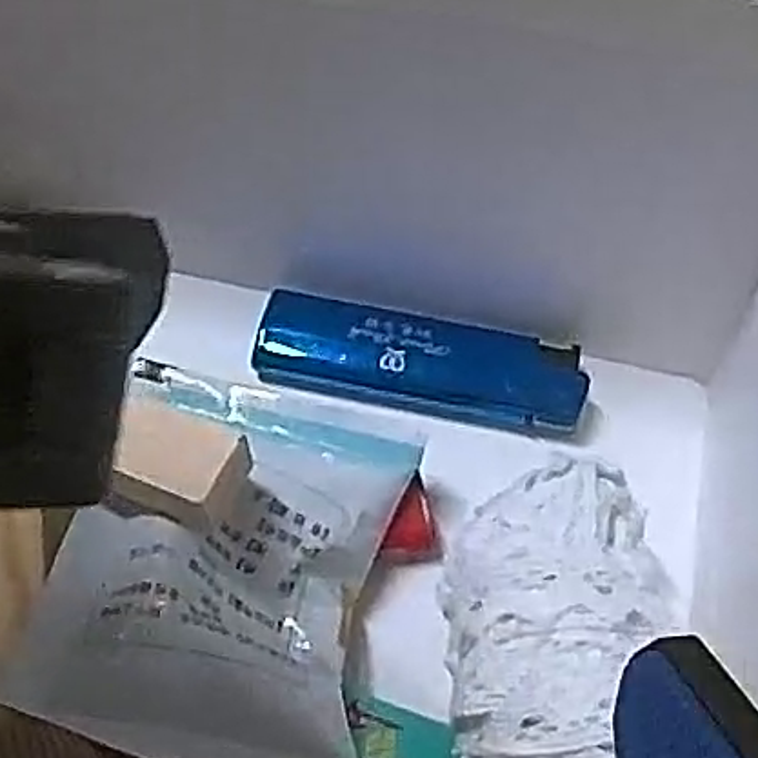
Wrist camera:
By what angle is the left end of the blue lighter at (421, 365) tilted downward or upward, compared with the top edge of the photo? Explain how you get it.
Ends: left (255, 332); right (587, 399)
Result: 11 degrees upward
